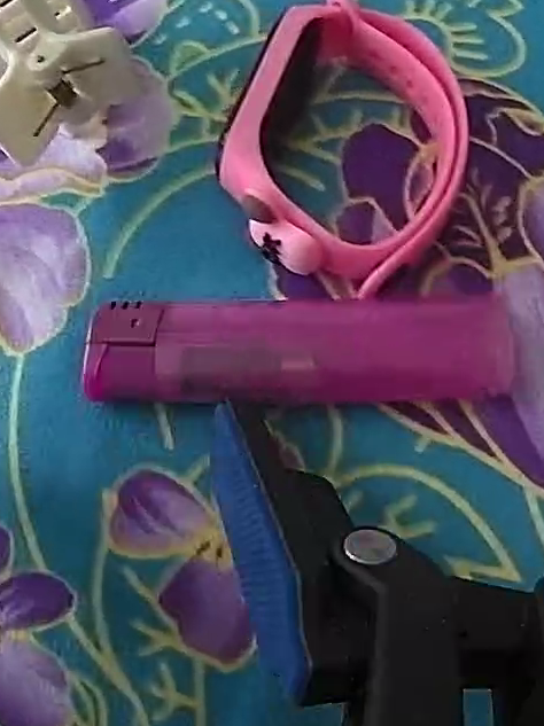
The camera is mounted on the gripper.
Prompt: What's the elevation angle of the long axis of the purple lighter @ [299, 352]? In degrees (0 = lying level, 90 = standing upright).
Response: 4°

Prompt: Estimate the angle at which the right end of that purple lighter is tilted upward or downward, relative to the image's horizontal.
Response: 0°

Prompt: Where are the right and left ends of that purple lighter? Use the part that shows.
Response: [513, 347] and [82, 349]

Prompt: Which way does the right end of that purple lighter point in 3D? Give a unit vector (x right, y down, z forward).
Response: x=1.00, y=0.01, z=-0.02

